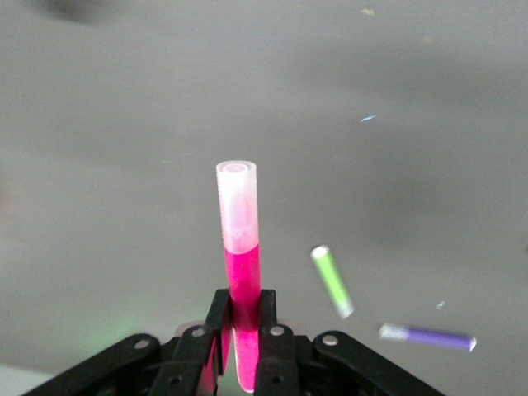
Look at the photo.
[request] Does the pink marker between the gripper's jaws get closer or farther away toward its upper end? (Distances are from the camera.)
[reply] Closer.
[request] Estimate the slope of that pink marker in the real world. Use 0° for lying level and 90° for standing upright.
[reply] 11 degrees.
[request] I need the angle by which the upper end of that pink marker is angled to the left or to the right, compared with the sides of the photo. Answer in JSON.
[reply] {"direction": "left", "degrees": 4}
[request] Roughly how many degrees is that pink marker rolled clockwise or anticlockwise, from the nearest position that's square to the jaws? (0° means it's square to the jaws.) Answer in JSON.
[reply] {"direction": "none", "degrees": 0}
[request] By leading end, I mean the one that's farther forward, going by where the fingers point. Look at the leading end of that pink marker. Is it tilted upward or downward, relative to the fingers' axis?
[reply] Down.
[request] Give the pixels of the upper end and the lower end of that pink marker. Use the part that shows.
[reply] 235,160 and 250,390
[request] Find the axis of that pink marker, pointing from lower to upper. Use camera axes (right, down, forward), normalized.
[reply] [-0.02, -0.91, -0.41]
